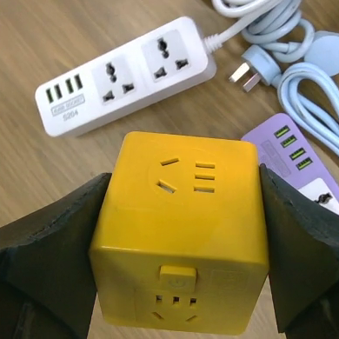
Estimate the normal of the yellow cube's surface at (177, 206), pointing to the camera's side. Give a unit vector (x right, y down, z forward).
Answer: x=0.02, y=-0.66, z=-0.75
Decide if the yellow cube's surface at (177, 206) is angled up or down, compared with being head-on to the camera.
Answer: up
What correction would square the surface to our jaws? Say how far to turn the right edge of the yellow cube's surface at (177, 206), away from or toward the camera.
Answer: turn it 5 degrees toward the camera
